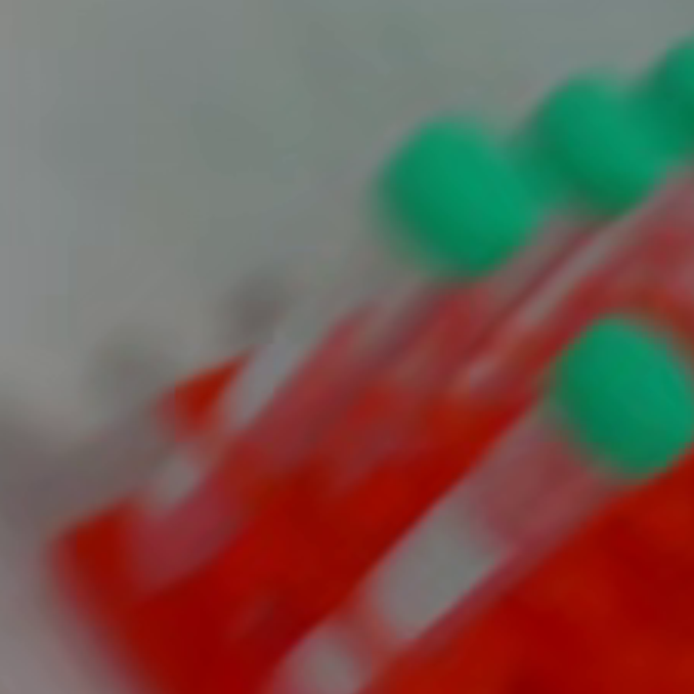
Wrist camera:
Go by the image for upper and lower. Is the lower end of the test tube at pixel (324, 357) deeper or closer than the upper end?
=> Deeper.
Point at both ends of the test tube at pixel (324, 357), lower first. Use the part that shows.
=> (136, 566) and (510, 151)
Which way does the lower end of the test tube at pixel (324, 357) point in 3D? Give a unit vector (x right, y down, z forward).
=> x=-0.49, y=0.54, z=0.69
